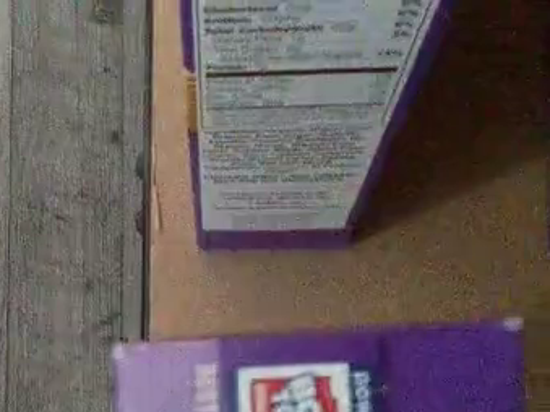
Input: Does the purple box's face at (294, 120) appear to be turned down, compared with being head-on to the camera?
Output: Yes.
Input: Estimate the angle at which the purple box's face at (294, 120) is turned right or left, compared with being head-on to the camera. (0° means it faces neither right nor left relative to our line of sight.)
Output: Right by 3 deg.
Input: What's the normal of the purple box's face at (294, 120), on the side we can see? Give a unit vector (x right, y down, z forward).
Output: x=0.01, y=0.95, z=-0.30
